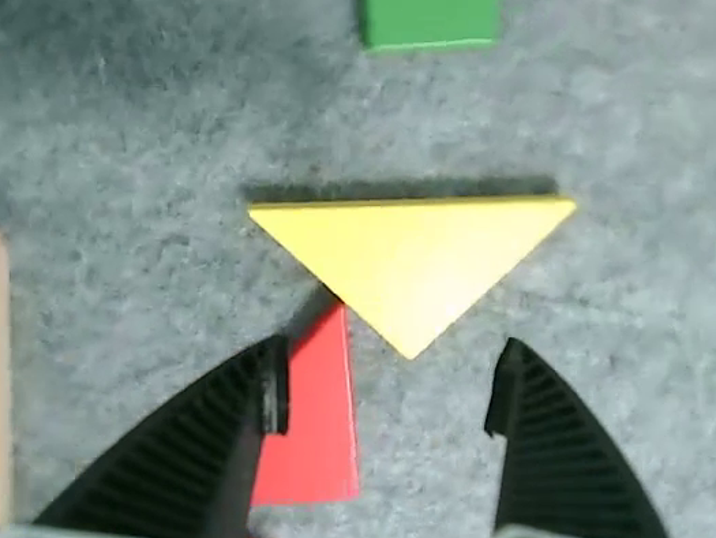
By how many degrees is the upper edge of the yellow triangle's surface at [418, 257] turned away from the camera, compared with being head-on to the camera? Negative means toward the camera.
-17
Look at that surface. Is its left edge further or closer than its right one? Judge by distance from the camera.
Closer
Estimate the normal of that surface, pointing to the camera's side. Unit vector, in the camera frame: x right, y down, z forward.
(0.07, 0.31, -0.95)
